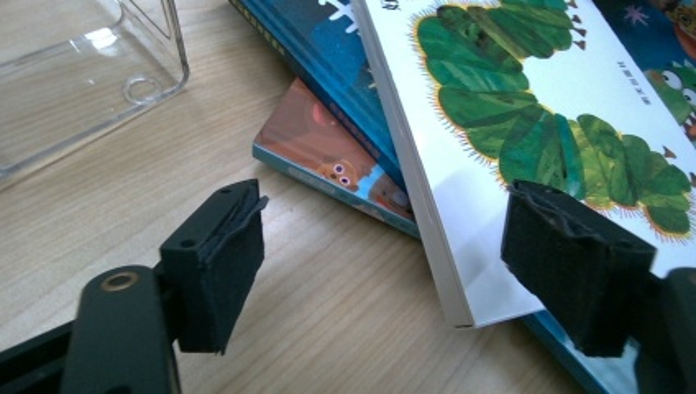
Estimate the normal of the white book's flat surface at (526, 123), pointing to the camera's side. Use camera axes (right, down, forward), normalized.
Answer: (0.20, -0.41, -0.89)
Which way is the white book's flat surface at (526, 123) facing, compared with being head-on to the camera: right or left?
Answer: right
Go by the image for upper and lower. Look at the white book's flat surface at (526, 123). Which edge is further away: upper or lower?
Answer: the upper edge
